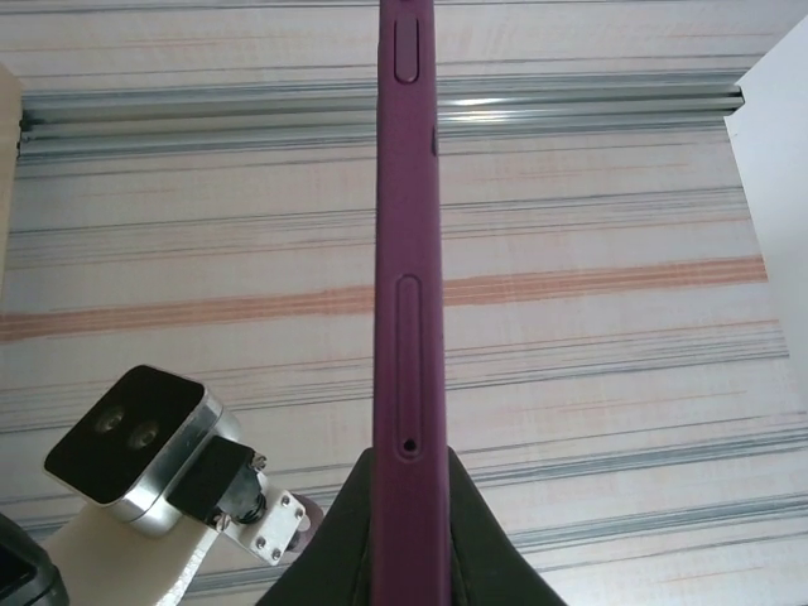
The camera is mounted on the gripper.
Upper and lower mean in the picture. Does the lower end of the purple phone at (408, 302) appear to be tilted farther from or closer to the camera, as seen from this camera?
Closer.

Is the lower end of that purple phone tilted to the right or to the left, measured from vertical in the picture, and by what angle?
Right by 1 deg.

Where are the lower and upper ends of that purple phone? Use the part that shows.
(413, 605) and (403, 0)

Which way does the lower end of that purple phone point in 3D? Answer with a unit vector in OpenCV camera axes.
x=0.01, y=0.96, z=-0.29

